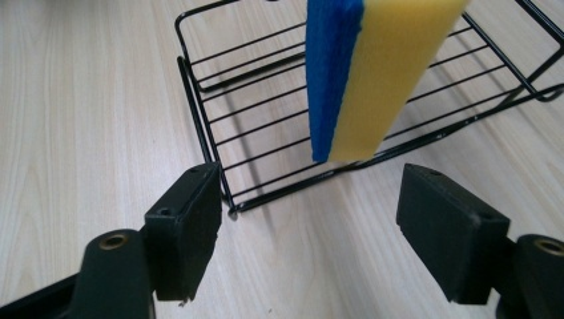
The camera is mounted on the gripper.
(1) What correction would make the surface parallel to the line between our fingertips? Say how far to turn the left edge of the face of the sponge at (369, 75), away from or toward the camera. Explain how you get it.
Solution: Normal (right, down, forward): (0.05, 0.91, -0.41)
Line between the fingertips: (1.00, 0.01, 0.01)
Result: turn it away from the camera by 3°
